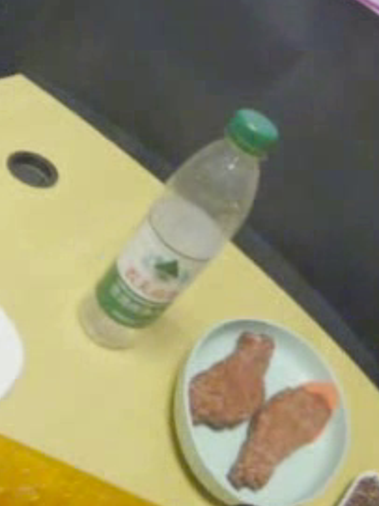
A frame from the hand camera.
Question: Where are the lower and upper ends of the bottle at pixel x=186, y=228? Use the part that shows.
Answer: x=99, y=336 and x=261, y=113

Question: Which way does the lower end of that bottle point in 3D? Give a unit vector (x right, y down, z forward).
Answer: x=-0.52, y=0.72, z=0.46

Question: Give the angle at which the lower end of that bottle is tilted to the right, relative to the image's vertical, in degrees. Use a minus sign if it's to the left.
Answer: -36

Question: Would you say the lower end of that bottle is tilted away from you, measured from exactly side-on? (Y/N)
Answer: Y

